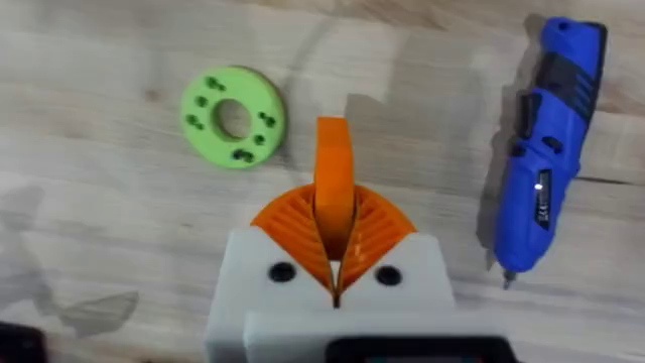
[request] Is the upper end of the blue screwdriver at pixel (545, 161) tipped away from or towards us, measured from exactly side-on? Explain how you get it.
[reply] Ends: upper (587, 18); lower (506, 289)
Axis, lower to upper (right, down, forward): (0.12, -0.95, -0.29)
Result: Towards us.
